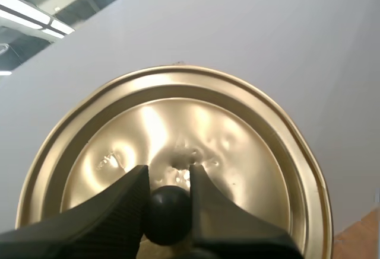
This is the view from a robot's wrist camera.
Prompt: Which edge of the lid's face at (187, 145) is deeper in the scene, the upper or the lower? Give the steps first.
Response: Normal (right, down, forward): [-0.05, -0.21, -0.98]
Result: upper

